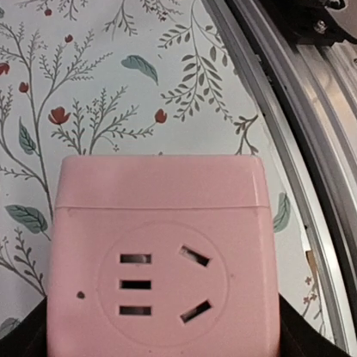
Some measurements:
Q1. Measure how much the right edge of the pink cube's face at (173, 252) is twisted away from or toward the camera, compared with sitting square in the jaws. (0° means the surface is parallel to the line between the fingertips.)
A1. 0 degrees.

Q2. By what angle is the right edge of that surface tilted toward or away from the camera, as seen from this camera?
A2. 2 degrees away from the camera.

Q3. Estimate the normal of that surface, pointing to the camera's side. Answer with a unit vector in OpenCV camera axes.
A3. (0.05, -0.36, -0.93)

